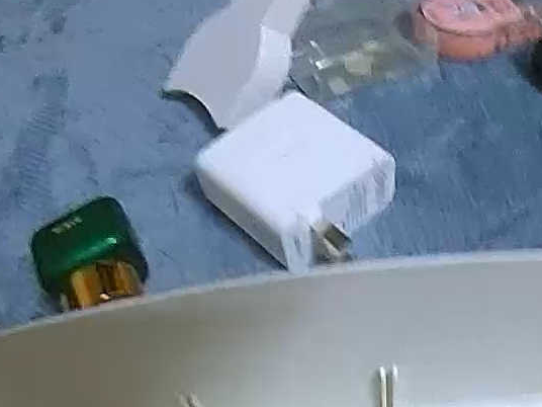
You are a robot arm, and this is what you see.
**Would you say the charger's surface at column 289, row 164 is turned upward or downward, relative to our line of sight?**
Up.

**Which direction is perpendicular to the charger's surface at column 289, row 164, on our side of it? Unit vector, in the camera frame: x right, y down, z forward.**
x=-0.16, y=-0.60, z=-0.78

